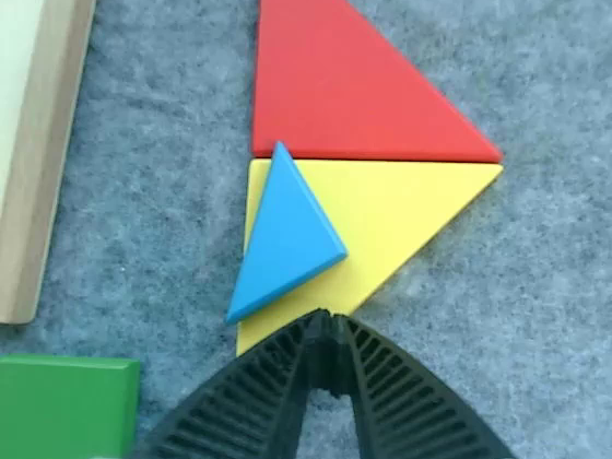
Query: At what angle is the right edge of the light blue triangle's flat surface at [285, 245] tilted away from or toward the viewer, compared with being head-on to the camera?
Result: Toward the viewer by 16°.
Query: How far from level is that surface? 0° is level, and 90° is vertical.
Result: 5°.
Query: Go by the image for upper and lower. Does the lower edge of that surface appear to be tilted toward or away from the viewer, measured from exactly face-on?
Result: Toward the viewer.
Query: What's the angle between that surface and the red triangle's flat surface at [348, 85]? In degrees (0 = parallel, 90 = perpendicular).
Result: 4°.
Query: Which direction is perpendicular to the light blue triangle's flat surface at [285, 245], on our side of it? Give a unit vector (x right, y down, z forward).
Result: (-0.23, -0.19, -0.96)
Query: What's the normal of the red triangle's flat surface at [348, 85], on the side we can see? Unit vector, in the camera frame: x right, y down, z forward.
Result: (-0.17, -0.18, -0.97)
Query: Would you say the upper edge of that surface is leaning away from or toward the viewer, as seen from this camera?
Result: Away from the viewer.
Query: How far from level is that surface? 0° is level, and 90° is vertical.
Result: 3°.
